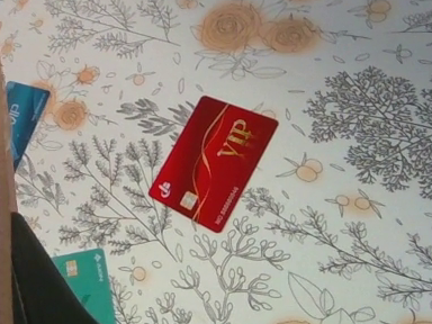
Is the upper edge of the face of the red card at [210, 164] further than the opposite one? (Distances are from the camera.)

Yes.

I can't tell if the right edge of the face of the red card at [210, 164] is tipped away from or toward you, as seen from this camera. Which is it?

Toward.

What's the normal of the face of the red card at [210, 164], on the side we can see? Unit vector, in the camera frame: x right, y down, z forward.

[-0.21, -0.30, -0.93]

